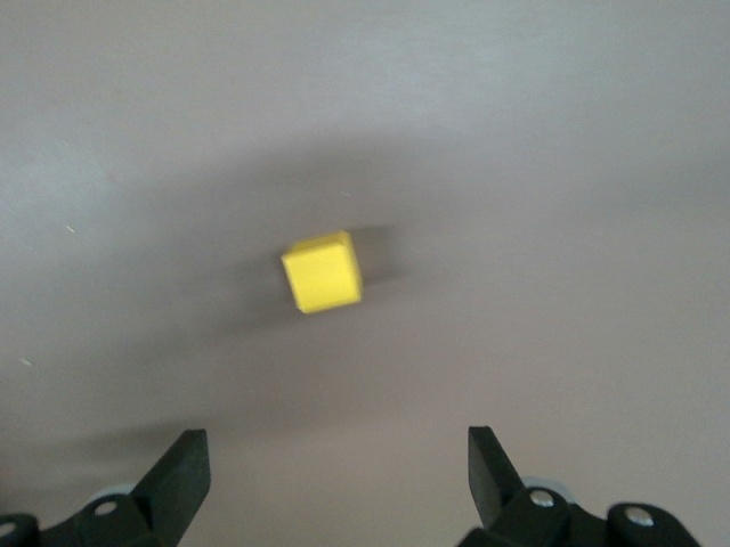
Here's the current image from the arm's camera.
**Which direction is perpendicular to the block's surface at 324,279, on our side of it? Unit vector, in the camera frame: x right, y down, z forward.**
x=-0.07, y=0.35, z=-0.93

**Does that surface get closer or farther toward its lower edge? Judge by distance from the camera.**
farther

